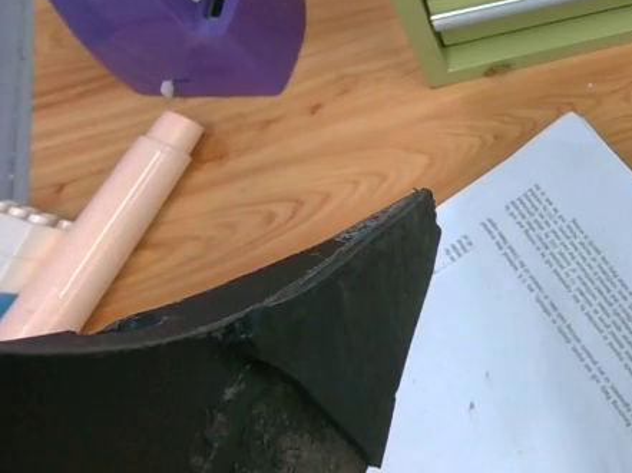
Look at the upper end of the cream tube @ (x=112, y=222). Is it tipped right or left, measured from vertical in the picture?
right
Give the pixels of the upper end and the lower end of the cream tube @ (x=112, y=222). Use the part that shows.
(x=184, y=116) and (x=25, y=346)
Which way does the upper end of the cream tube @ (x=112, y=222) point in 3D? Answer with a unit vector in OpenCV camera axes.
[0.42, -0.90, 0.09]
